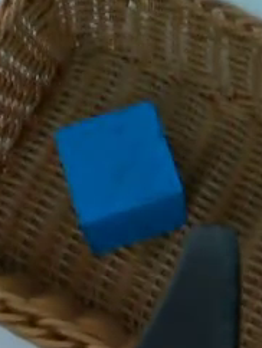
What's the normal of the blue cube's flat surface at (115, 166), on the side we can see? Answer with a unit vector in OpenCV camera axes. x=-0.06, y=-0.33, z=-0.94
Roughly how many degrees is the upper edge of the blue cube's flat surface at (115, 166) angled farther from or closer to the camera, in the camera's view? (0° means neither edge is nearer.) farther by 20 deg
